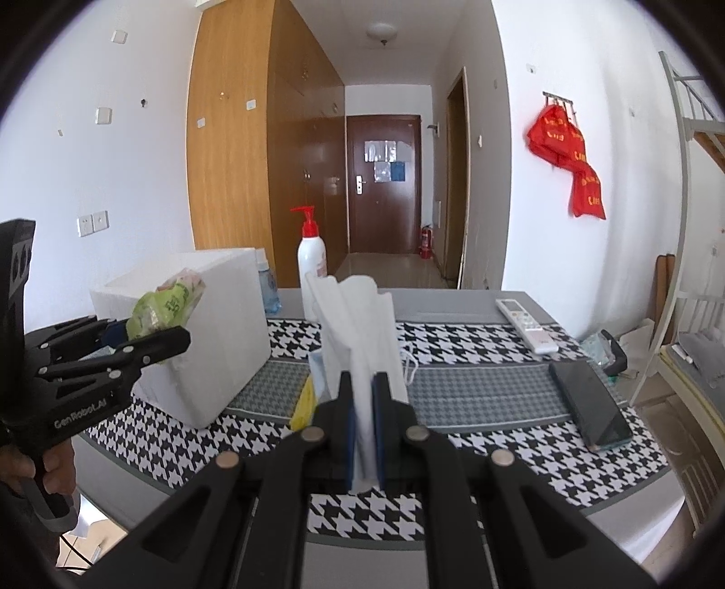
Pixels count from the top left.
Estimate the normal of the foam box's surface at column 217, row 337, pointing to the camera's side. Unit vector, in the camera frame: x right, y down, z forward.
(0.97, 0.08, -0.24)

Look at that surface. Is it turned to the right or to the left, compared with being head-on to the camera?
right

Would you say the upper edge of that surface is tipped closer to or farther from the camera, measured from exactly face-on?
closer

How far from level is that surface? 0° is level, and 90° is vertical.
90°

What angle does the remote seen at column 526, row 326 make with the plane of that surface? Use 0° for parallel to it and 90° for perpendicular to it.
11°

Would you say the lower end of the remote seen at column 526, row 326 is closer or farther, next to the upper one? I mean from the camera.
closer

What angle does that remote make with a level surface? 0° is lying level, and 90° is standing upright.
1°

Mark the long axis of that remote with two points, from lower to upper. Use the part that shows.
column 552, row 357 and column 499, row 296

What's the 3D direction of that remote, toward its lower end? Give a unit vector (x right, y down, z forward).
(-0.06, 0.37, -0.93)

